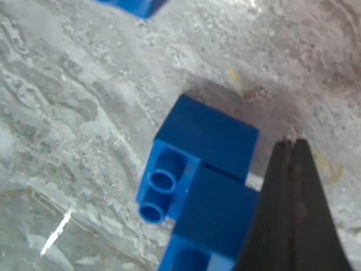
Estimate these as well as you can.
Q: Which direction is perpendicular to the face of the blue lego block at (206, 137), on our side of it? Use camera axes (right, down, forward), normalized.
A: x=0.17, y=-0.54, z=-0.82
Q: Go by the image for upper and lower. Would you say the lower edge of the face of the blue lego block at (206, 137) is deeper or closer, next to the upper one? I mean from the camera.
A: Closer.
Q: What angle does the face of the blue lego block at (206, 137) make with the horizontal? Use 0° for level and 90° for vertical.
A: 86 deg.
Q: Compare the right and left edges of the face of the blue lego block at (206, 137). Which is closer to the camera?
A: The left edge.
